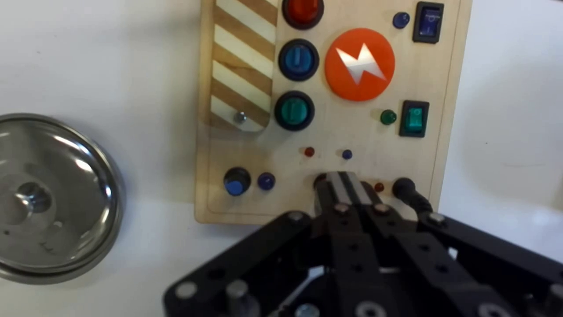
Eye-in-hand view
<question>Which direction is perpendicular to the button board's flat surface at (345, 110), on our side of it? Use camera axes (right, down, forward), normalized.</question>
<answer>x=0.09, y=0.23, z=-0.97</answer>
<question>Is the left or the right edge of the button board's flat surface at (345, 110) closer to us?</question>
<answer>Left.</answer>
